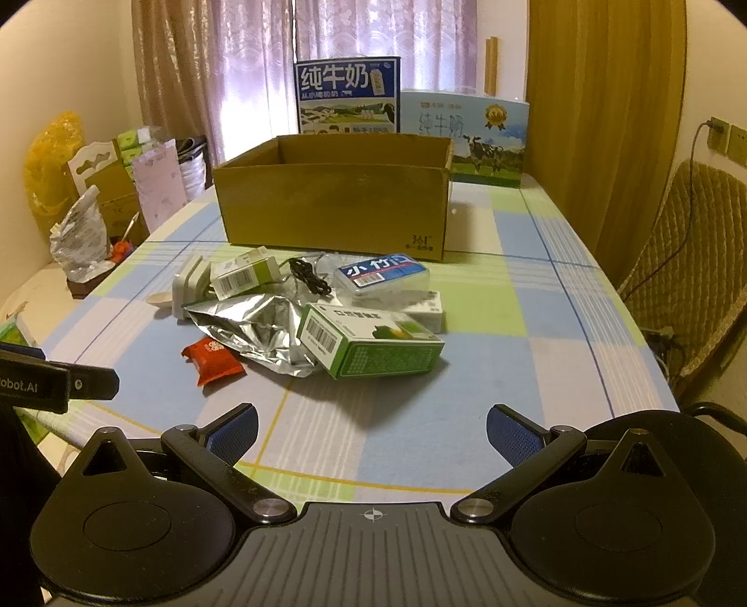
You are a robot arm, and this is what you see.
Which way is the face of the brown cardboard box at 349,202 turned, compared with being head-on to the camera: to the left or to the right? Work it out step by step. Normal (right, down, forward): (-0.22, 0.62, -0.75)
Result: left
